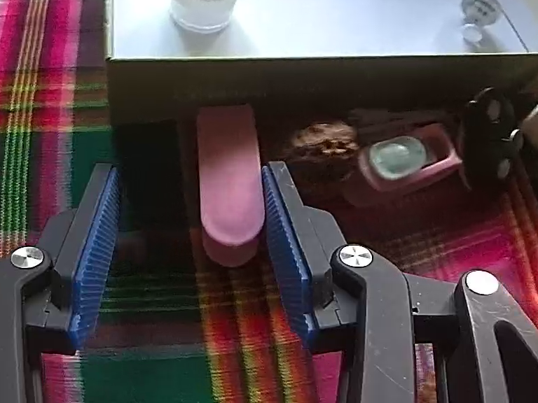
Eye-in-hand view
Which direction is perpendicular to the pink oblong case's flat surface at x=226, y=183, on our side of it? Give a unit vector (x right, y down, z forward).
(0.12, -0.48, -0.87)
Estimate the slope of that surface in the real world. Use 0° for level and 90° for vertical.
12 deg
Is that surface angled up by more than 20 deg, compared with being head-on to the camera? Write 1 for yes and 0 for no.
1
